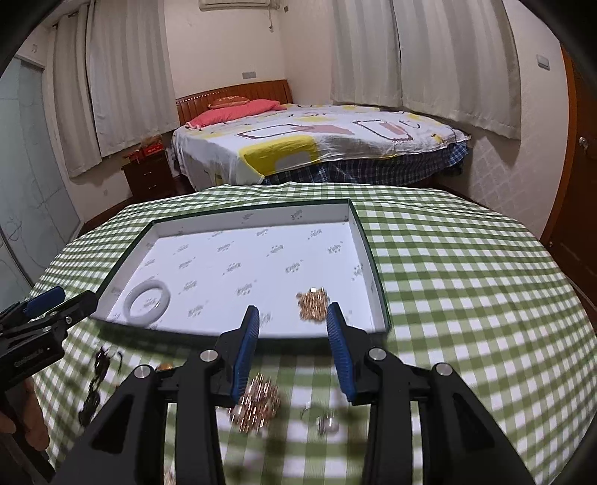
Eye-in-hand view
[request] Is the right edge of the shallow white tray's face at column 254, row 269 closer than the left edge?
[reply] yes
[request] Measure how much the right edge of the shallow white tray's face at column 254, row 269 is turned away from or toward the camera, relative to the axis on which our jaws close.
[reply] toward the camera by 7°
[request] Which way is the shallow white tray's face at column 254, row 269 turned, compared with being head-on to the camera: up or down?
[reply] up
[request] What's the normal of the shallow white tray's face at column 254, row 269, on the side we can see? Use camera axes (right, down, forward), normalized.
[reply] (-0.09, -0.80, -0.60)
